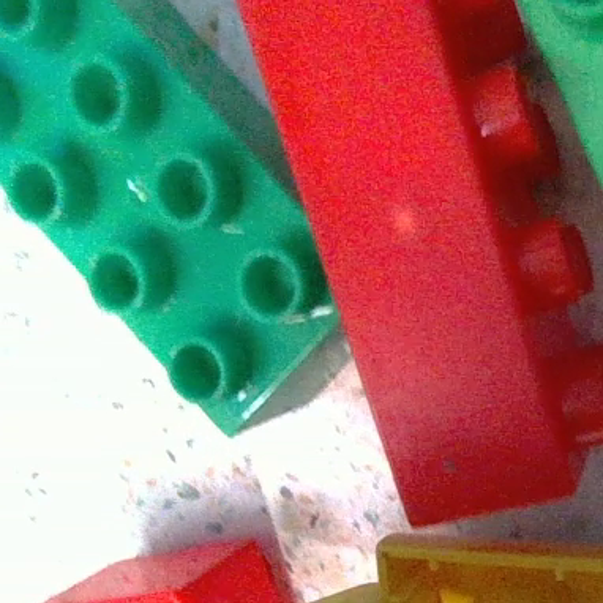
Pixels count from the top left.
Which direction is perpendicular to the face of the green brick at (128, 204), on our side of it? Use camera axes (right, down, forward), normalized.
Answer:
[-0.51, 0.06, -0.86]
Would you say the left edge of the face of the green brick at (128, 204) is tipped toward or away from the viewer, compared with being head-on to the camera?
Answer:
Away
